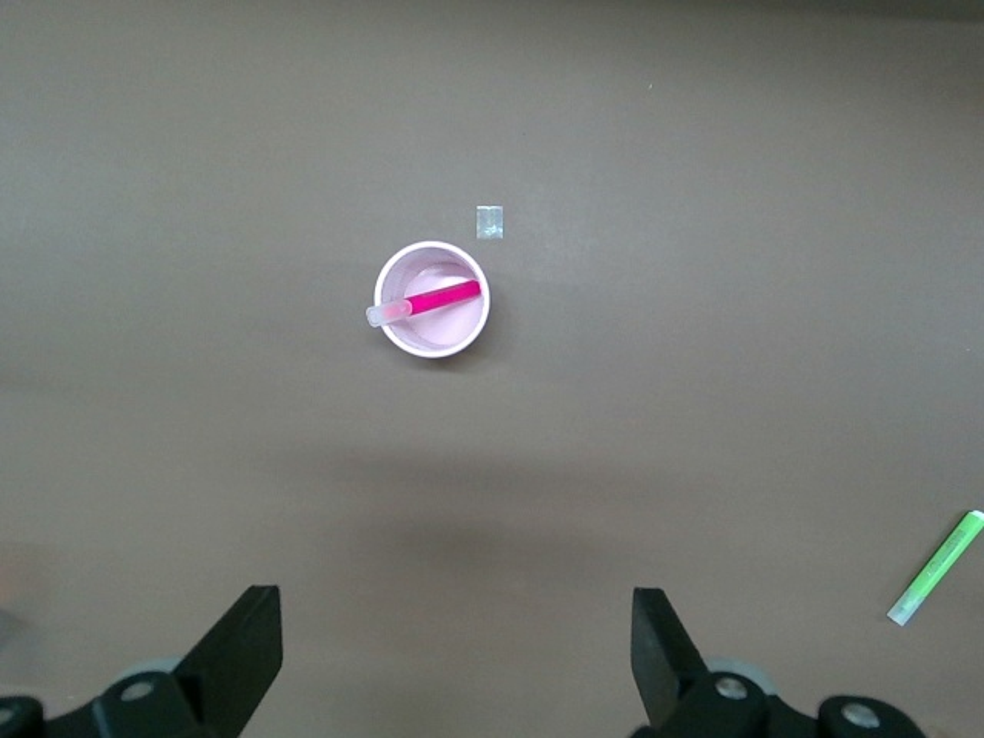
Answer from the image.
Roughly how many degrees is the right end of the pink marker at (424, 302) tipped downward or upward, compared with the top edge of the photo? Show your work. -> Ends: right (480, 286); left (367, 318)
Result: 16 degrees upward
